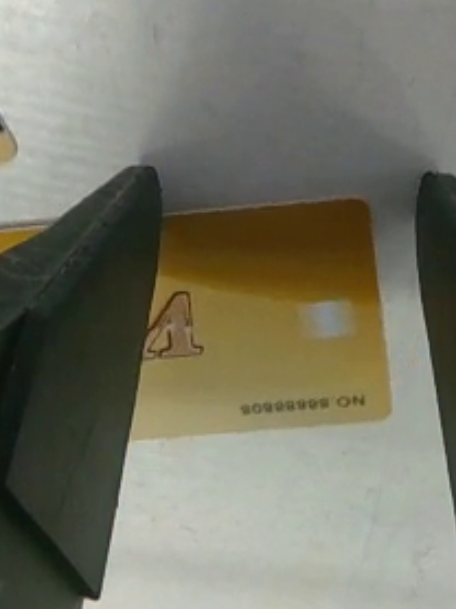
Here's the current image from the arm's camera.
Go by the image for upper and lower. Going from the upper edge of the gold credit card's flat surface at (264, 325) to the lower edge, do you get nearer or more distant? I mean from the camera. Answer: More distant.
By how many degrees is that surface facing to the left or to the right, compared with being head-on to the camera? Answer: 4° to the left.
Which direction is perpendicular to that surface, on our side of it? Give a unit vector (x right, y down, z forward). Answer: (-0.09, 0.63, -0.77)
